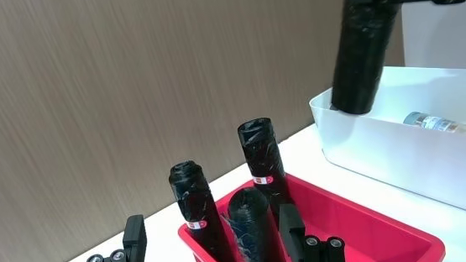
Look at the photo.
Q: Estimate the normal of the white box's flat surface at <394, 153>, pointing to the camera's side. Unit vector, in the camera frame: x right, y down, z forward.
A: (-0.77, 0.50, -0.40)
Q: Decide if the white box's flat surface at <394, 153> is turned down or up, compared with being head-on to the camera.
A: Down.
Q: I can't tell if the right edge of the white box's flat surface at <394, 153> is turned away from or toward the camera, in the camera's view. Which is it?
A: Toward.
